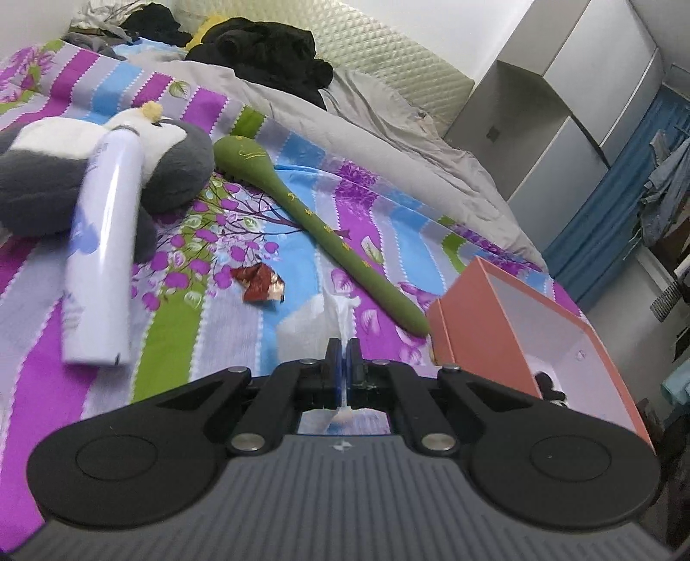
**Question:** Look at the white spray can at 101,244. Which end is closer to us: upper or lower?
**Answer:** lower

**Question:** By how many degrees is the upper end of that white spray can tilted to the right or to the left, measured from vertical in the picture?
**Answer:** 6 degrees right

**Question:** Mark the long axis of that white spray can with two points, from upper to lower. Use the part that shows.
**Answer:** 125,125 and 98,365

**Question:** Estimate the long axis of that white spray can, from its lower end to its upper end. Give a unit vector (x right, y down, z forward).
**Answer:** [-0.20, -0.94, 0.29]

